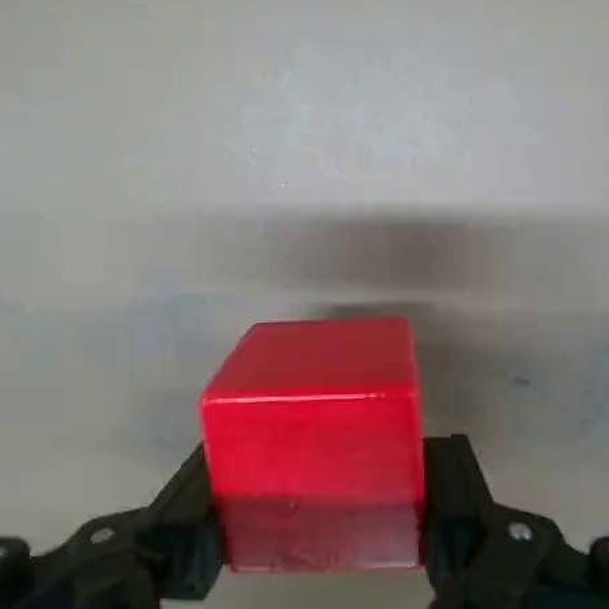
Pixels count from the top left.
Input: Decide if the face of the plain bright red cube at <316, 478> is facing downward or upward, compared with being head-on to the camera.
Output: Down.
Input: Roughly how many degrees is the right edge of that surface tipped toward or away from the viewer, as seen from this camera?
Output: 8 degrees toward.
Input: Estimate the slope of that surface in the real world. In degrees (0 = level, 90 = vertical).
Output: 2 degrees.
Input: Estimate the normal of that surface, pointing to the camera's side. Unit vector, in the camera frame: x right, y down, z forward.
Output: [-0.15, 0.22, -0.96]
